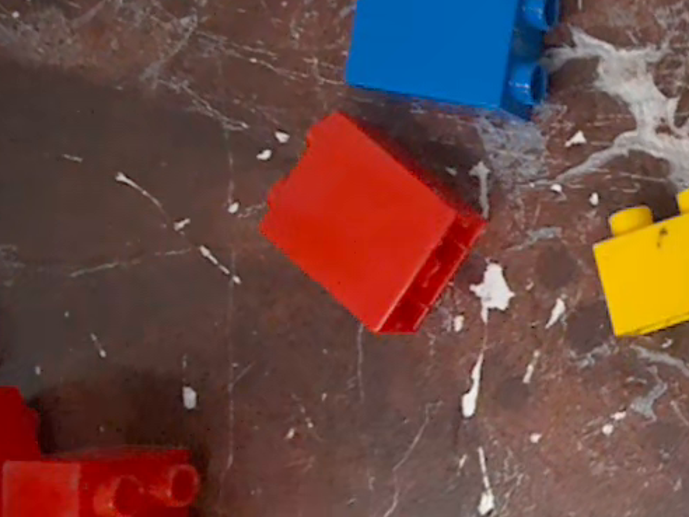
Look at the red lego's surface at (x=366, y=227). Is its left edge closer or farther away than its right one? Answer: farther away
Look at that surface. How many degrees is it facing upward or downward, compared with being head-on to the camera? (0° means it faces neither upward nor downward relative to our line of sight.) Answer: 6 degrees up
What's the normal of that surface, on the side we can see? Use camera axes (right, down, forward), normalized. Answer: (-0.57, -0.06, -0.82)
